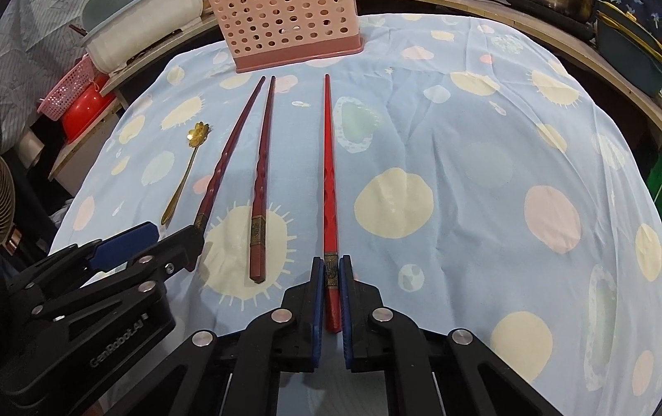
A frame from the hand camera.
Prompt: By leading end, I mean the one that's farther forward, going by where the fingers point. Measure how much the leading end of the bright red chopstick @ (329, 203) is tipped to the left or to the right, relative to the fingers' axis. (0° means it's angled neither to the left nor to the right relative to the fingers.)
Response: left by 2°

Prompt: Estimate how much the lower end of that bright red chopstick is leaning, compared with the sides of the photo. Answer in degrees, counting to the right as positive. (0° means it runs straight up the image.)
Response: 1

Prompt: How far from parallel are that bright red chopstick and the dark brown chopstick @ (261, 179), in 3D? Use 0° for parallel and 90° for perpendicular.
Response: 6°

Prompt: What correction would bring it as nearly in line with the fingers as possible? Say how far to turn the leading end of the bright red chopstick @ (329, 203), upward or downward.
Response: turn it down by 37°

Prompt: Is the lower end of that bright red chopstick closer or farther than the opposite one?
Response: closer

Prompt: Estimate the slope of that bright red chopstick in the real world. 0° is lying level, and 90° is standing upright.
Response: 3°

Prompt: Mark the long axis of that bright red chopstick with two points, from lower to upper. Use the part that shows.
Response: (333, 333) and (327, 74)

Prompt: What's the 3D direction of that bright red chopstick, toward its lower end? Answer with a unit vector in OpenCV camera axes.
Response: x=0.02, y=0.80, z=-0.60

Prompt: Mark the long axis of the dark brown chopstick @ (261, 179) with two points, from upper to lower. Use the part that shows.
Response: (273, 76) and (257, 283)

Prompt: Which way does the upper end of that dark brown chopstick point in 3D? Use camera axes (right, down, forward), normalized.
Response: x=-0.12, y=-0.80, z=0.59

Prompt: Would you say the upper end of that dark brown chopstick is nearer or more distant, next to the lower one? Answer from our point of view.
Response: more distant

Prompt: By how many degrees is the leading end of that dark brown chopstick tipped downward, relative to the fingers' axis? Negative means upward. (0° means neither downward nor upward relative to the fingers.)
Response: -37

